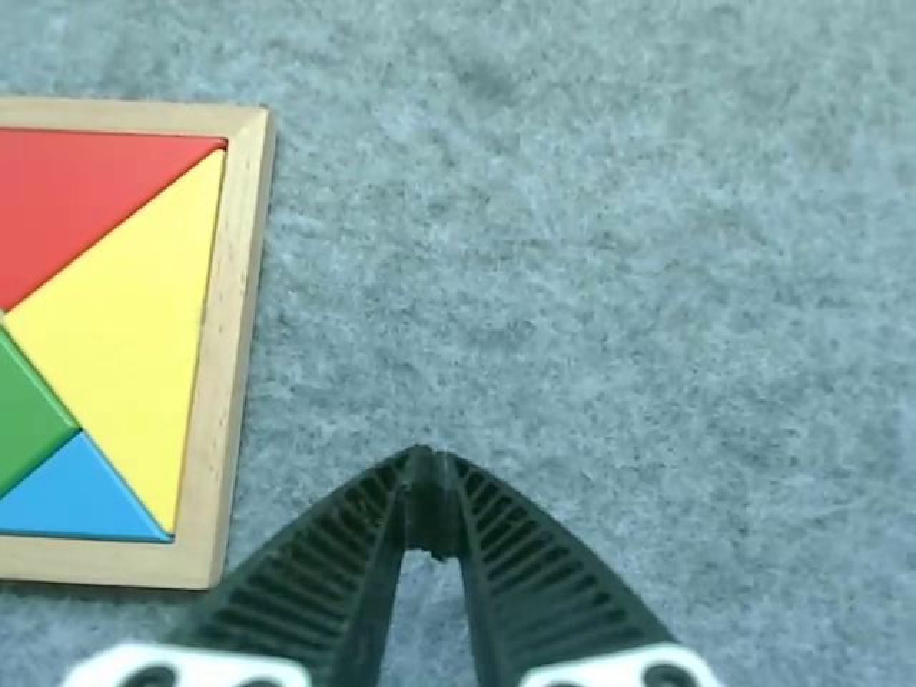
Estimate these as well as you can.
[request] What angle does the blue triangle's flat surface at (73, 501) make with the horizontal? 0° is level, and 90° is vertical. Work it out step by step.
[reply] Normal (right, down, forward): [-0.03, -0.19, -0.98]
Up: [-0.03, -0.21, -0.98]
Result: 1°
